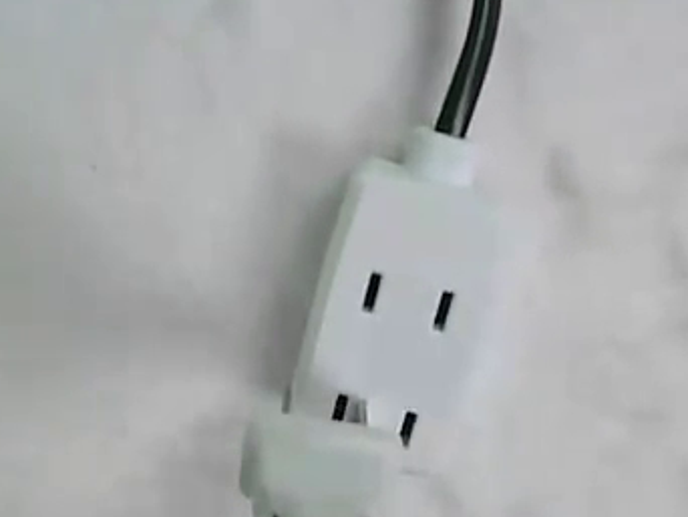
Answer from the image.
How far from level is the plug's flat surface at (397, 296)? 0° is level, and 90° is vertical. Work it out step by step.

Normal (right, down, forward): [-0.04, 0.22, -0.97]
Up: [-0.04, 0.22, -0.97]
Result: 0°.

